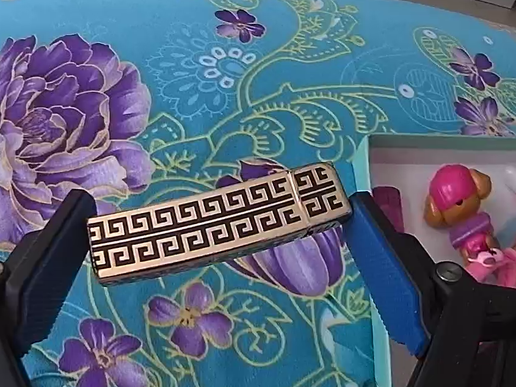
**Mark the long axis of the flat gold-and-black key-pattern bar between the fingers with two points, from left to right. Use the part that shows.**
(89, 257) and (343, 182)

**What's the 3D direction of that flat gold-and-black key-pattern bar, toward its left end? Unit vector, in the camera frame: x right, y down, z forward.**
[-0.94, 0.30, -0.19]

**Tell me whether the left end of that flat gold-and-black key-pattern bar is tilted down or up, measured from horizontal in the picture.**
Down.

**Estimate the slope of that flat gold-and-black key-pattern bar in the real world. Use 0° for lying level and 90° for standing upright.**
7 degrees.

